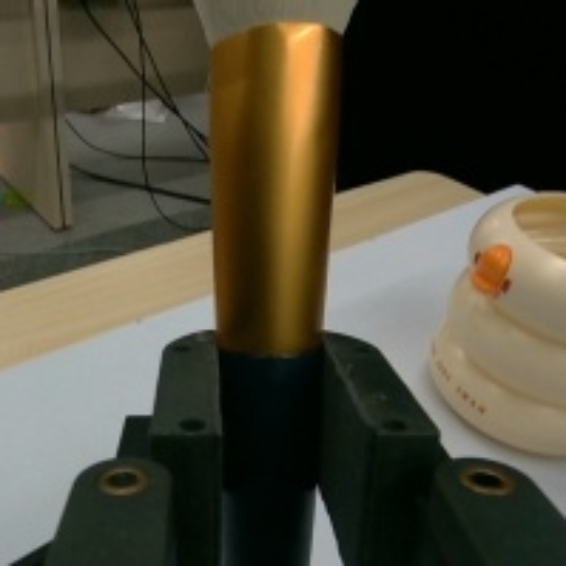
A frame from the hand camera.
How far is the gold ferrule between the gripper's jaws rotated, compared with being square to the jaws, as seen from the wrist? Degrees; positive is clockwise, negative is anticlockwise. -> 0
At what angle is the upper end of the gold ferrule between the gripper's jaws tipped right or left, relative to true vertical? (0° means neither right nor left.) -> left by 8°
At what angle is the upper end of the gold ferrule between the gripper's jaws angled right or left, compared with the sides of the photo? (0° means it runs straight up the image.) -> right by 1°
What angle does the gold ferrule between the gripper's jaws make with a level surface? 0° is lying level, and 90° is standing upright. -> 67°
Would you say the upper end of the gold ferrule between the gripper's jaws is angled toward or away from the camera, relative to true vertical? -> away from the camera
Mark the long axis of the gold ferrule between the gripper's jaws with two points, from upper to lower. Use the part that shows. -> (278,24) and (271,354)
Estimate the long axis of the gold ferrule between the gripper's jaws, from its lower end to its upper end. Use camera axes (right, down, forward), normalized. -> [0.02, -0.99, -0.17]
